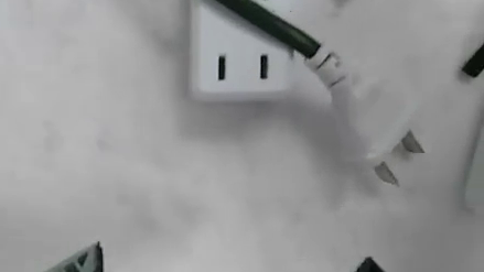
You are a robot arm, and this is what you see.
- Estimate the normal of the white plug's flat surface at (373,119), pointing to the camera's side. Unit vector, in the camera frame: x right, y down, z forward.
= (0.18, 0.22, -0.96)
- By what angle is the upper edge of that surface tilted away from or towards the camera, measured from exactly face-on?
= 12 degrees towards the camera
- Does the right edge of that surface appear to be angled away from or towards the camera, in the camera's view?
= Away from the camera
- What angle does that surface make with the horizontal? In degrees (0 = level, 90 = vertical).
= 2 degrees
